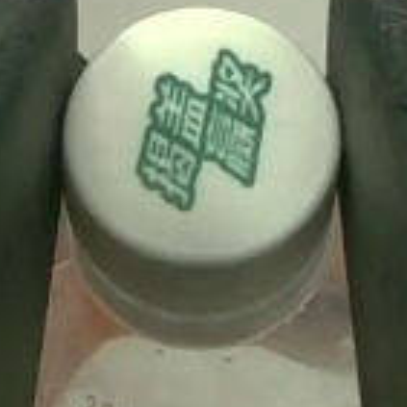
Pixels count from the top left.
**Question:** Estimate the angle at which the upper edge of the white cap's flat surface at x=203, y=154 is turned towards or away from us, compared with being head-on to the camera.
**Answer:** Away by 27 deg.

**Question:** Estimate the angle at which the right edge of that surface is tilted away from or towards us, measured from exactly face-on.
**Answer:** Towards by 2 deg.

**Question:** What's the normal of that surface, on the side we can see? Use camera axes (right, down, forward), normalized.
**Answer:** x=-0.03, y=-0.42, z=-0.91

